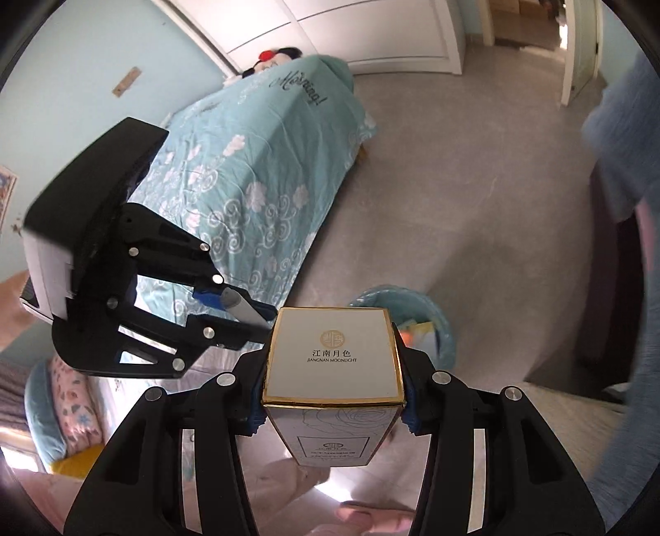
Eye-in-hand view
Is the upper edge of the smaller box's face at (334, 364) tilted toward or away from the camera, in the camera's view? Away
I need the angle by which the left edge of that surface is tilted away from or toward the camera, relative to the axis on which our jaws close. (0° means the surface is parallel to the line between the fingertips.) 1 degree toward
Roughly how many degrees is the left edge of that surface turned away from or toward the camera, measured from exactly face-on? 2 degrees toward
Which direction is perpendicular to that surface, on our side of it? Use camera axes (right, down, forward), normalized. (0.02, -0.78, -0.62)
